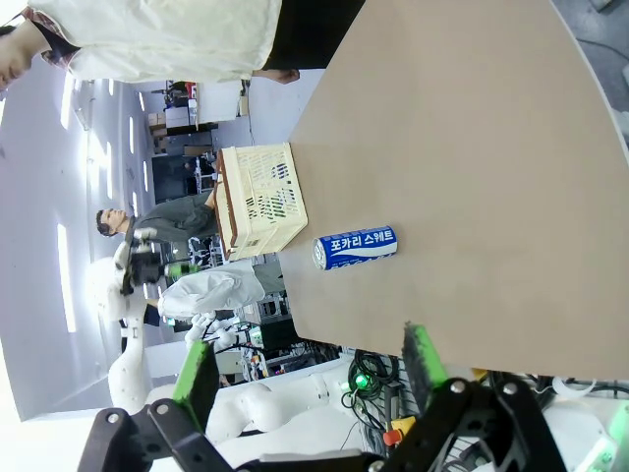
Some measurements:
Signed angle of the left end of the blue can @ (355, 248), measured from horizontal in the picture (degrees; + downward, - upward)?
10
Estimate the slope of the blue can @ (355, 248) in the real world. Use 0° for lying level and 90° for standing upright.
81 degrees
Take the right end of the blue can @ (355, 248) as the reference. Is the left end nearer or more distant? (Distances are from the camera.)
nearer
